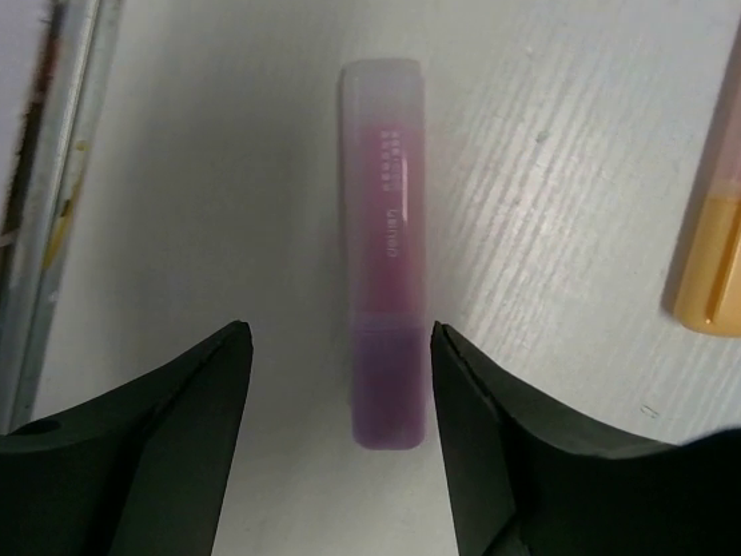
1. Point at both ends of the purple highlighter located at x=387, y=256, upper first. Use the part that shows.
x=383, y=59 and x=391, y=448
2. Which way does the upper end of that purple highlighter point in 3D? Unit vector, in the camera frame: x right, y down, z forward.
(-0.02, -1.00, -0.09)
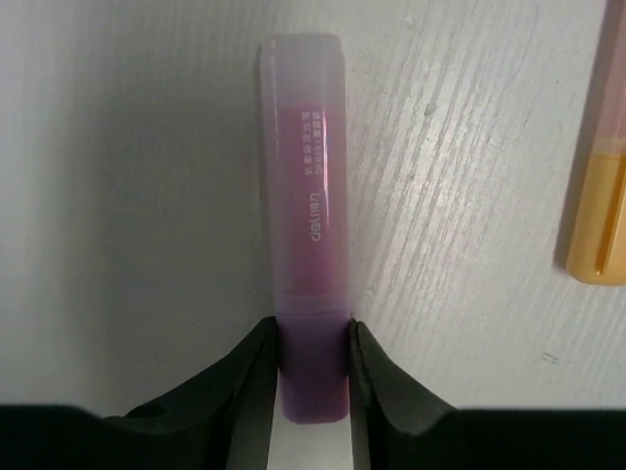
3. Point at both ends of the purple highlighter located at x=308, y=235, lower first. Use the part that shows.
x=313, y=422 and x=303, y=34
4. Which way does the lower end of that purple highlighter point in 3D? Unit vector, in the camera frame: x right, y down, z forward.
(0.02, 0.99, 0.13)
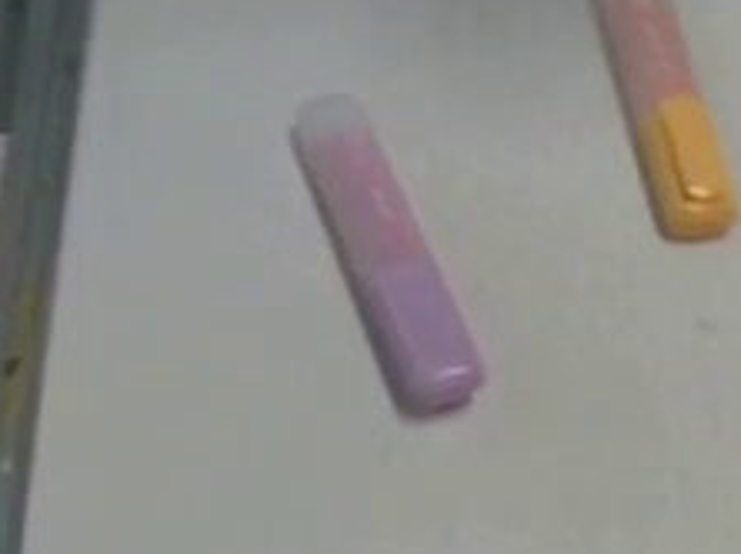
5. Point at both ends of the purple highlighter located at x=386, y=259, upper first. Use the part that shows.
x=316, y=97 and x=452, y=410
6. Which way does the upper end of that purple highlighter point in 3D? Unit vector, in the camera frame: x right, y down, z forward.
(-0.31, -0.73, 0.61)
